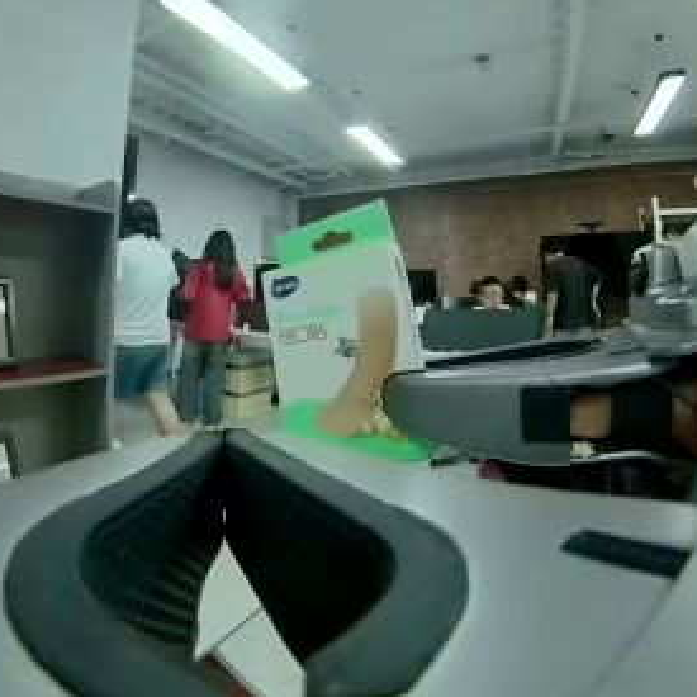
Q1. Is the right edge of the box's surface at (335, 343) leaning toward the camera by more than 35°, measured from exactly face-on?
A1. No

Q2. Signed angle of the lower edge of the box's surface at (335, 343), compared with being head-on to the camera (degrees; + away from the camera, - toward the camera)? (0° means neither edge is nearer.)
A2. 1

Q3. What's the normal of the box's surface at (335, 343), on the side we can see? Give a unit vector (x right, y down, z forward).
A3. x=-0.27, y=0.03, z=-0.96

